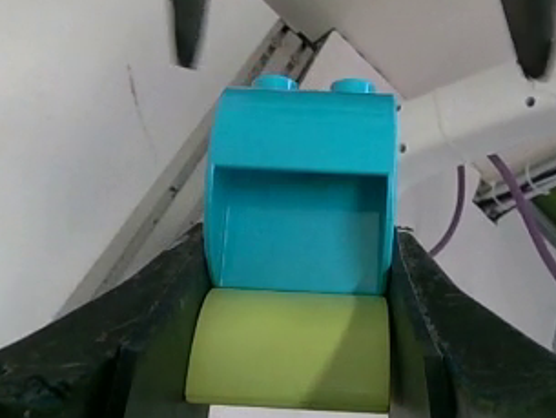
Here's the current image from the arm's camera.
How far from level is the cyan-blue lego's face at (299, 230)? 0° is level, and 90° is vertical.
48°
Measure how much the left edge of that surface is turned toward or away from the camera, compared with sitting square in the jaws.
Away by 1°
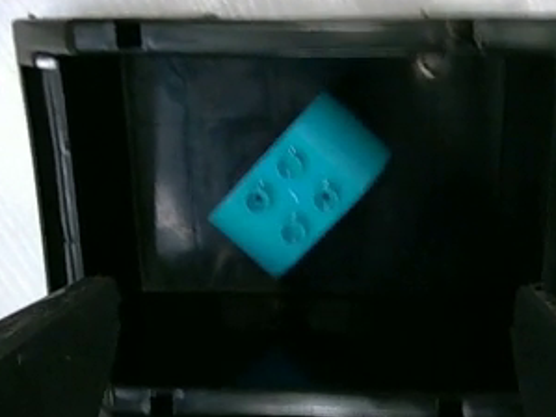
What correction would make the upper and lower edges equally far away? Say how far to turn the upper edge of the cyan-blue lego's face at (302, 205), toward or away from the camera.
Turn it away from the camera by 12°
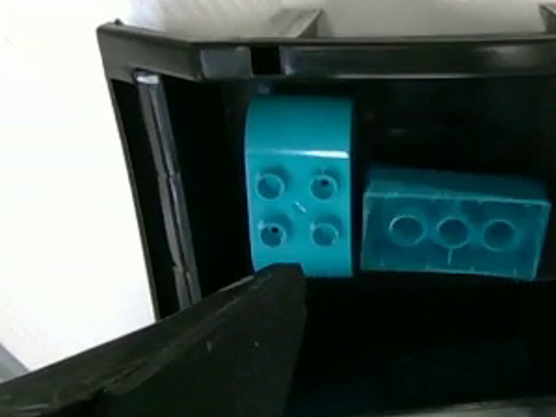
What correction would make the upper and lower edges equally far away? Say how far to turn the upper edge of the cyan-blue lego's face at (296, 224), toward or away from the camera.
Turn it away from the camera by 23°
